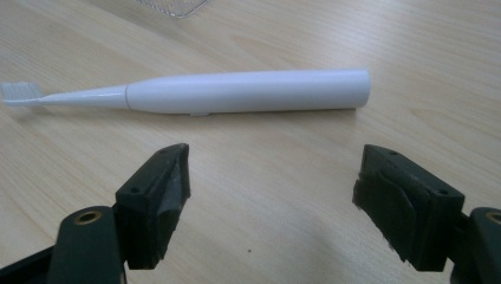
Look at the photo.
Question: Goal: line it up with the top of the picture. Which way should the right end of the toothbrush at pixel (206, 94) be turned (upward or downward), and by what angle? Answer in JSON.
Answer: {"turn": "down", "degrees": 2}

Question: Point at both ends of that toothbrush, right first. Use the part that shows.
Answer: (370, 88) and (2, 101)

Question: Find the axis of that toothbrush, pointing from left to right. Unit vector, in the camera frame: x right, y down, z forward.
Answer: x=1.00, y=-0.03, z=-0.04

